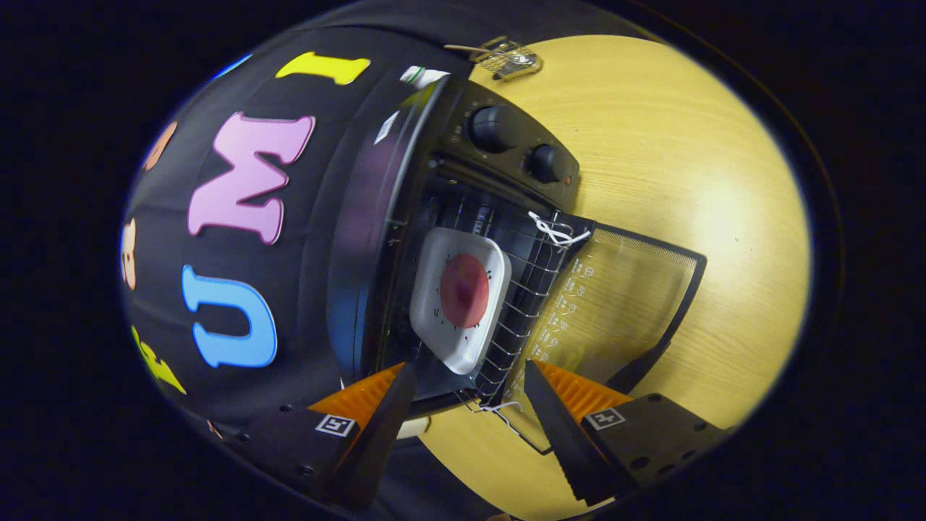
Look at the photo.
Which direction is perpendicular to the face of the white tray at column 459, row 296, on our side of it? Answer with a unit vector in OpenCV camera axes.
x=-0.76, y=-0.09, z=-0.65
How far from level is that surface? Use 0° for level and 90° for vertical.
2 deg.
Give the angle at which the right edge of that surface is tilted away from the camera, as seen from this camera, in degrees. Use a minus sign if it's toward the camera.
-50
